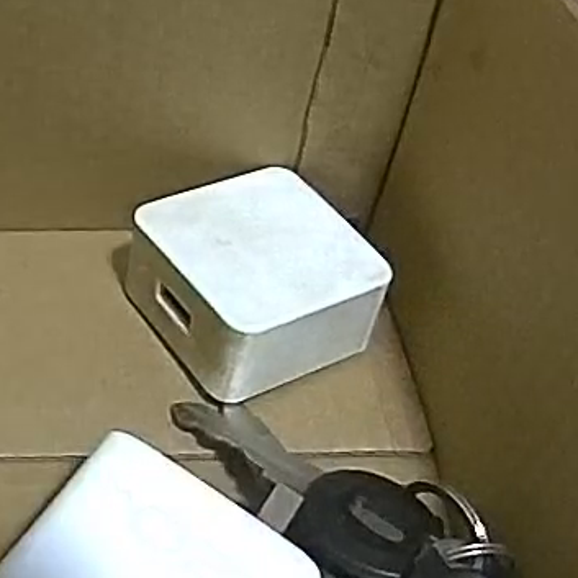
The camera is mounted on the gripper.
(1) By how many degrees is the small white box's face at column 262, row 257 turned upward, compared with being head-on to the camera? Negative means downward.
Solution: 46
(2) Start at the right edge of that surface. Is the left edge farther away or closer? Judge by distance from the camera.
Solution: Closer
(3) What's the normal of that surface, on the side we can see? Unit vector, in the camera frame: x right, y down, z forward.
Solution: [0.21, -0.68, -0.70]
